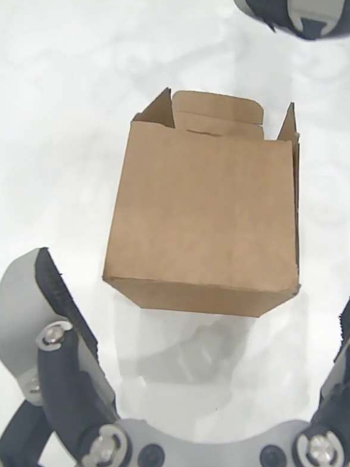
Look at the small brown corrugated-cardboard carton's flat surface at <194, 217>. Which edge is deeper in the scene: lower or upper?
The upper edge.
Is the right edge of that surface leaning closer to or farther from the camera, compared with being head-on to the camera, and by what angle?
0°.
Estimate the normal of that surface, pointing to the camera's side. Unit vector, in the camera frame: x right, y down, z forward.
[-0.06, -0.42, -0.91]
